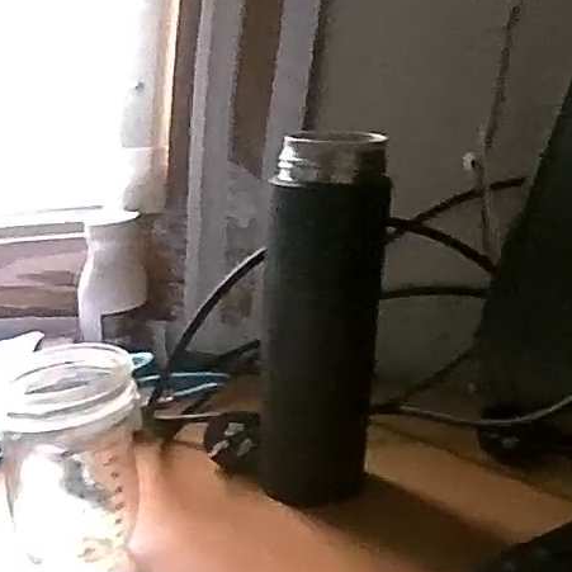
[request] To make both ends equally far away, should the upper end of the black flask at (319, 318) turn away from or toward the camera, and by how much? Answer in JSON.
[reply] {"turn": "away", "degrees": 18}
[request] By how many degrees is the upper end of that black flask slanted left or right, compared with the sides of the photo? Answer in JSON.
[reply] {"direction": "right", "degrees": 5}
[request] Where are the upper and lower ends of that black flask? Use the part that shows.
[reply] (338, 131) and (307, 508)
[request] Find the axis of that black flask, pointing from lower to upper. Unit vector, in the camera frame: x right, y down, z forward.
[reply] [0.03, -0.96, -0.27]
